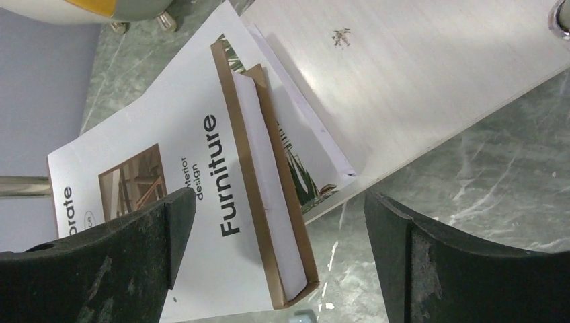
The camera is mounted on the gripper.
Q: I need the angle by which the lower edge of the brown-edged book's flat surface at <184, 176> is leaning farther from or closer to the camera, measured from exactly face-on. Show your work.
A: Normal (right, down, forward): [-0.47, -0.07, -0.88]
Result: closer by 3 degrees
